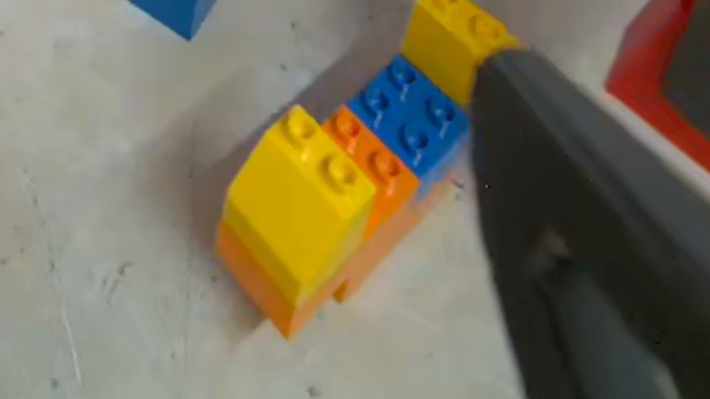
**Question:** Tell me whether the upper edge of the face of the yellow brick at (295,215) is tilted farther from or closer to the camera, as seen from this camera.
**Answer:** Closer

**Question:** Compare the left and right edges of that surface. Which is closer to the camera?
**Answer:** Right

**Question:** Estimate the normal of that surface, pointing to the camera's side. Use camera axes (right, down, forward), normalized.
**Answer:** (-0.27, 0.17, -0.95)

